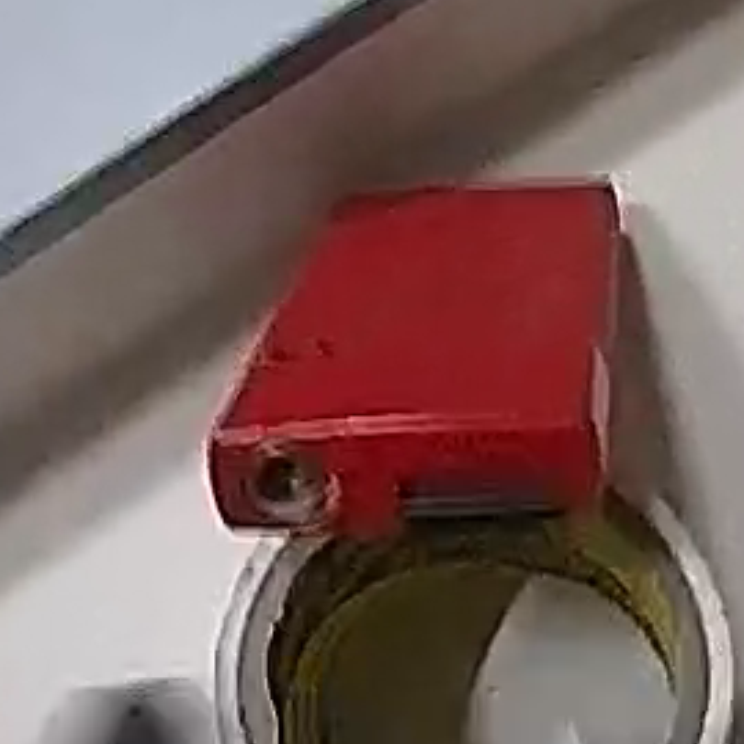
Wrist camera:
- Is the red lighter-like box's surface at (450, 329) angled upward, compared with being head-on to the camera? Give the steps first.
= Normal (right, down, forward): (-0.12, -0.90, -0.42)
Result: Yep
